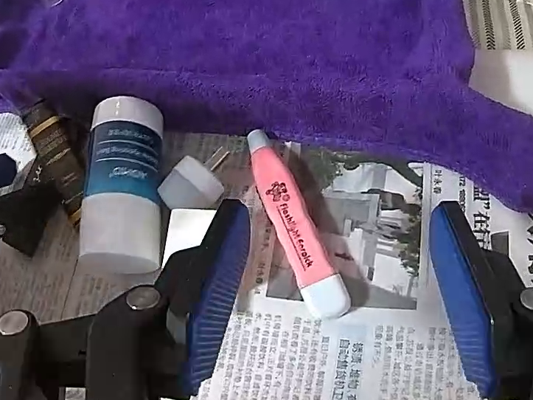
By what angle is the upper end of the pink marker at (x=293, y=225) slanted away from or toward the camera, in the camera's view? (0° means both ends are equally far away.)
23 degrees away
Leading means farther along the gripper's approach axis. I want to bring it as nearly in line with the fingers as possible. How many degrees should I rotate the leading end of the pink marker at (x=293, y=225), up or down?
turn it 38 degrees down
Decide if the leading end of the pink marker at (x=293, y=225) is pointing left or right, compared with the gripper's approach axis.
left
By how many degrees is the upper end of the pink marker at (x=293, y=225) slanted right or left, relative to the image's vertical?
23 degrees left
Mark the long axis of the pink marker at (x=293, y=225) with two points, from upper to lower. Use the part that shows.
(x=254, y=130) and (x=335, y=318)
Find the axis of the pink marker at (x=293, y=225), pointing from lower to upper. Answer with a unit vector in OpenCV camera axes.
(-0.33, -0.84, 0.43)
